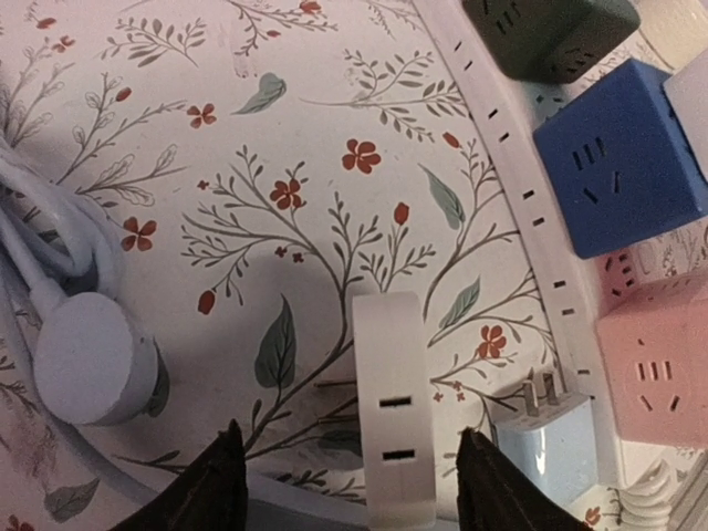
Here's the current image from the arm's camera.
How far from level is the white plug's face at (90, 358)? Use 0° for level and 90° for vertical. 15°.
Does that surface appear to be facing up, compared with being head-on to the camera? Yes.
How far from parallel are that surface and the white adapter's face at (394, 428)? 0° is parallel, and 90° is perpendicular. 11°.
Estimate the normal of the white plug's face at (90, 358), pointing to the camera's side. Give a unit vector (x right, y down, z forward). x=0.06, y=-0.36, z=-0.93
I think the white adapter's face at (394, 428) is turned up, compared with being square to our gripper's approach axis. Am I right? Yes.
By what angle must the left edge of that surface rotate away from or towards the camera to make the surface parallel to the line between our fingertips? 0°.
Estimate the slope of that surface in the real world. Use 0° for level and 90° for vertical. 17°.
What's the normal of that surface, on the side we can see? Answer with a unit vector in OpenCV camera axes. x=-0.01, y=-0.19, z=-0.98
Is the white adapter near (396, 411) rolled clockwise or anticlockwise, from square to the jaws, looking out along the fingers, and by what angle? Anticlockwise by 5°.
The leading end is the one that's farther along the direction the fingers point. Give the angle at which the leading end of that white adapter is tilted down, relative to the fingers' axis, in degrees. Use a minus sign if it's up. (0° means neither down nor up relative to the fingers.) -52
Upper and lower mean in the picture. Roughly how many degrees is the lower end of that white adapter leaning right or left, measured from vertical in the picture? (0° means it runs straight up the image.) Right by 4°.
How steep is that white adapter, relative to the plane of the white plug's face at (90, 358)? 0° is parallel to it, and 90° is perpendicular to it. 9°.
